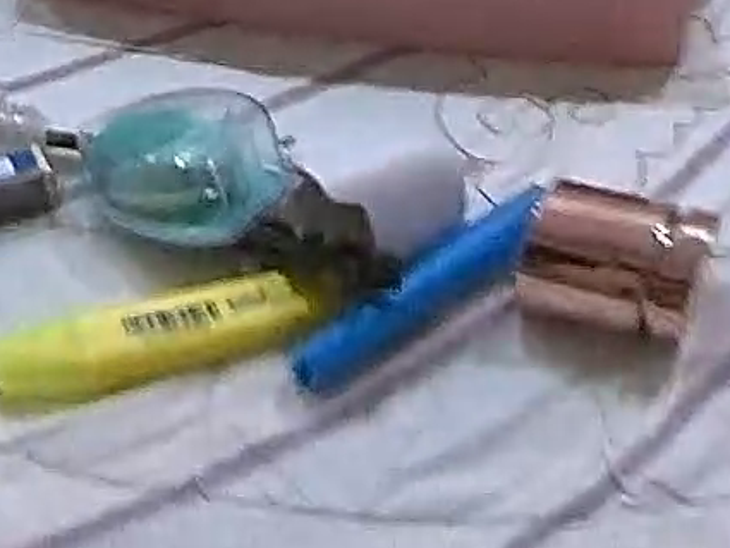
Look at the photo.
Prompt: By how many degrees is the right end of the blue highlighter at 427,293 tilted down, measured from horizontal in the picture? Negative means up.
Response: -36

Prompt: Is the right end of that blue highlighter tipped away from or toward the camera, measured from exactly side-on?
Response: Away

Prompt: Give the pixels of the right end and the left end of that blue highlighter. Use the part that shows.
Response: 551,195 and 298,382

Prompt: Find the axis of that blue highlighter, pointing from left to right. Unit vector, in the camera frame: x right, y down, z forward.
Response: (0.74, -0.57, 0.36)

